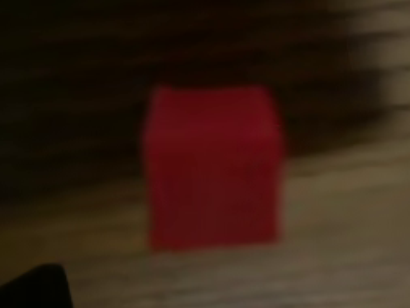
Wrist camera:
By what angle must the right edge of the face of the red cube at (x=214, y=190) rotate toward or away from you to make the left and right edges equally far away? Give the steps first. Normal (right, down, forward): x=0.05, y=0.43, z=-0.90
Result: turn it toward me by 5°
